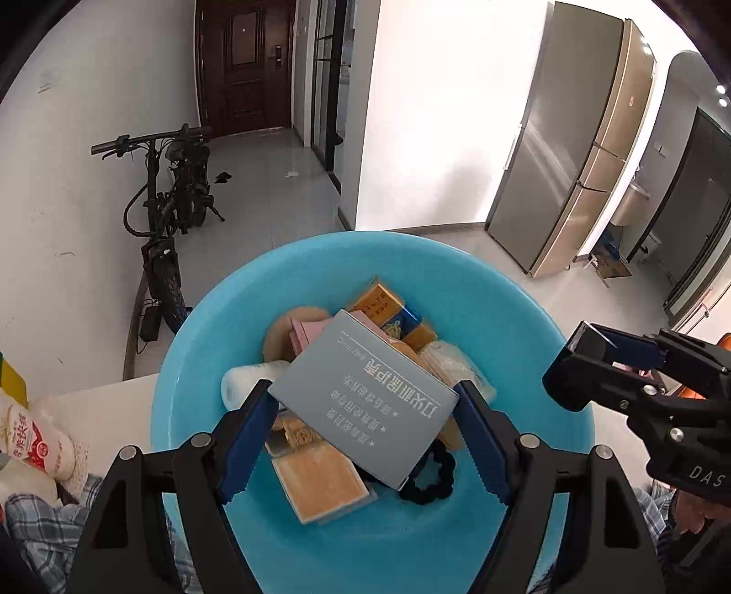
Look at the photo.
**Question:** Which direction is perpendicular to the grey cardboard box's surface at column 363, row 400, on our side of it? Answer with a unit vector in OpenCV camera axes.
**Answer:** [0.08, -0.47, -0.88]

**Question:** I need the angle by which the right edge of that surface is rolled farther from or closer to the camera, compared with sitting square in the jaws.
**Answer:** Farther by 4°.

